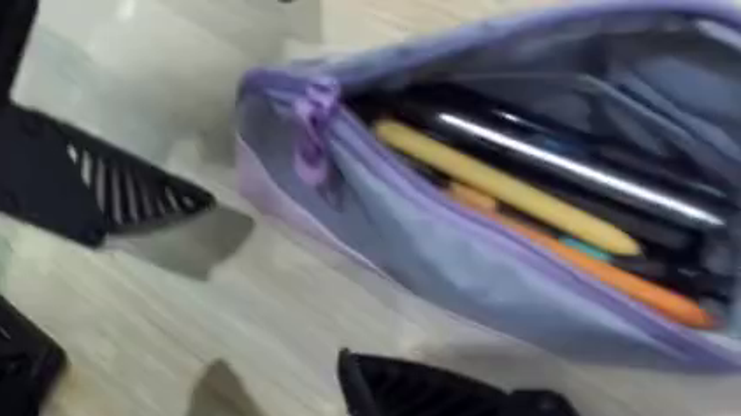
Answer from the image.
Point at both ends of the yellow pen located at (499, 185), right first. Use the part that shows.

(639, 254) and (375, 124)

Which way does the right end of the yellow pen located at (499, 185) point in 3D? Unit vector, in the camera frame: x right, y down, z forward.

[0.88, 0.48, -0.02]

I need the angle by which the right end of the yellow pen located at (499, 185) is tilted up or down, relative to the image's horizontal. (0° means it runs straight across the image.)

26 degrees down

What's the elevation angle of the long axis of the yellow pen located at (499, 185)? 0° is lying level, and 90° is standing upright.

9 degrees

